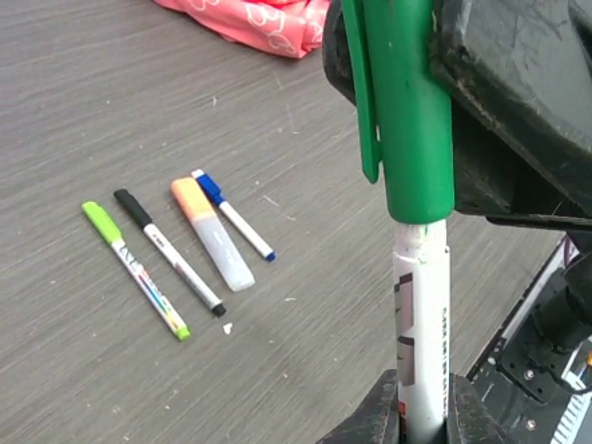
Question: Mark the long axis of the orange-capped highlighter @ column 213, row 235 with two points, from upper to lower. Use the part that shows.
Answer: column 179, row 178 and column 245, row 289

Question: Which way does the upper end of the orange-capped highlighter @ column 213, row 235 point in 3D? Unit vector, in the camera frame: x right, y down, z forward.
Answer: (-0.47, -0.79, 0.39)

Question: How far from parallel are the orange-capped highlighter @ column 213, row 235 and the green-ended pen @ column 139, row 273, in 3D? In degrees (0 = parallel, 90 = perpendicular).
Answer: 6°.

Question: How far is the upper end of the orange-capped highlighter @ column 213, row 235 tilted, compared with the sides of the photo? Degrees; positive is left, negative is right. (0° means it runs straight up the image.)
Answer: 31

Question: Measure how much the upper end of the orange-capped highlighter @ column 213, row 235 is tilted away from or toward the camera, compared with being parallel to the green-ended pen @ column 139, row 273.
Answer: 1° toward.

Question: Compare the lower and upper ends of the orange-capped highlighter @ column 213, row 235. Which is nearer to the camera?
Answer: Lower.

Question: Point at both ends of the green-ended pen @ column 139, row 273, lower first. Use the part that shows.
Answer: column 185, row 338 and column 87, row 201

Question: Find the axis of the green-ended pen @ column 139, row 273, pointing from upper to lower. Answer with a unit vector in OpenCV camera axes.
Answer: (0.56, 0.73, -0.39)

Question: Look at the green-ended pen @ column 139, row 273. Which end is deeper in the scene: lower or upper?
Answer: Upper.

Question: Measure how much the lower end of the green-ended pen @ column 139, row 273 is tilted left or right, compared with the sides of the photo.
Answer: 36° right.

